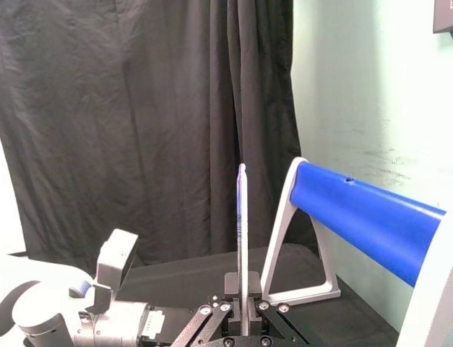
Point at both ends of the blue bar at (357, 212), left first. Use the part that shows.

(294, 174) and (435, 258)

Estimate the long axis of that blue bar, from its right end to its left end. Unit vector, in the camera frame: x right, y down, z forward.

(-0.19, -0.24, 0.95)

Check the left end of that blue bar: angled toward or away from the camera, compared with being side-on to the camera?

away

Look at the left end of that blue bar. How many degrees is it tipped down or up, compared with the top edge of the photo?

31 degrees up

